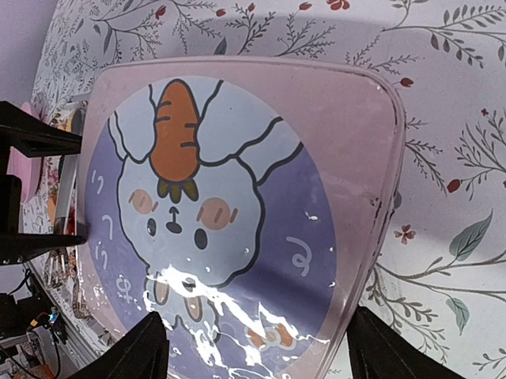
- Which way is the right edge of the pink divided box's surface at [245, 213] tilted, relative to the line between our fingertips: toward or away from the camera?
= Toward.
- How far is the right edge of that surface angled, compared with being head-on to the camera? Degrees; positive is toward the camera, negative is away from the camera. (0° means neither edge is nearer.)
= 29
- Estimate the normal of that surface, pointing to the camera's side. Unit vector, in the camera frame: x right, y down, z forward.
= (-0.45, 0.07, -0.89)
